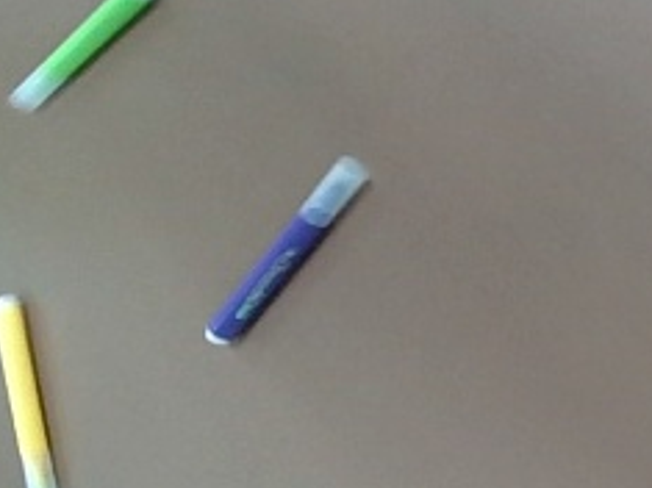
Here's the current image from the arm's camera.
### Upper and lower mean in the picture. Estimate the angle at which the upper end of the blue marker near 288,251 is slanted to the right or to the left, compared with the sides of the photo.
Right by 39 degrees.

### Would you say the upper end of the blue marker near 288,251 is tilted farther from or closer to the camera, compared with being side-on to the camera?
Closer.

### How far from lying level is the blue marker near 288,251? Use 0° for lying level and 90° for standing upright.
1 degree.

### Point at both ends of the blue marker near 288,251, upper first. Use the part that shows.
360,162 and 214,344

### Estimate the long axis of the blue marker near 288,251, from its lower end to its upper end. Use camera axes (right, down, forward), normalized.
[0.53, -0.66, -0.53]

